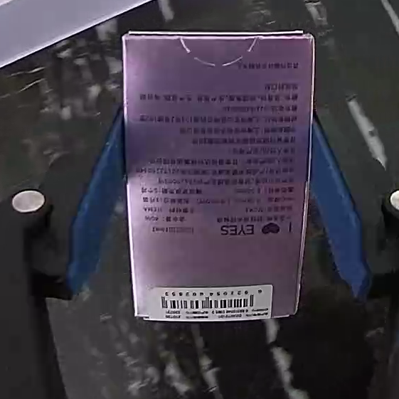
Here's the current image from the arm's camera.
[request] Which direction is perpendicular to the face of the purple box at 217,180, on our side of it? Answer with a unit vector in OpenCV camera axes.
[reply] [-0.01, 0.38, -0.92]
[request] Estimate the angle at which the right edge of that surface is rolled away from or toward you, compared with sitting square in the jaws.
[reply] 1 degree away from me
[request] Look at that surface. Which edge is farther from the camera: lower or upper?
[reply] the lower edge
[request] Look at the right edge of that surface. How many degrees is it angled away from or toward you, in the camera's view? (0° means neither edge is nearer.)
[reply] 2 degrees away from me
